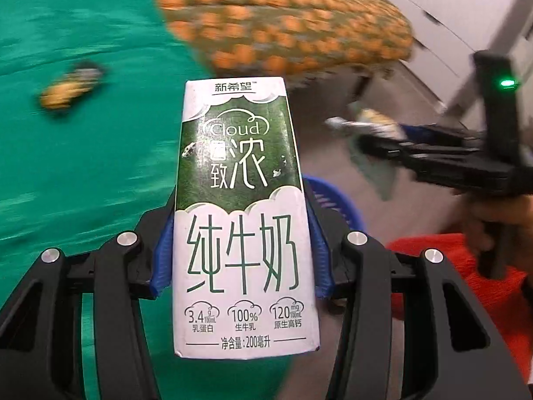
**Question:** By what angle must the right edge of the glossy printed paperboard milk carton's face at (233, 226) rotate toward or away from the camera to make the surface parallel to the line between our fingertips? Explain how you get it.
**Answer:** Normal (right, down, forward): [0.07, -0.32, -0.94]
Line between the fingertips: [1.00, -0.01, 0.10]
Result: Turn it away from the camera by 1°

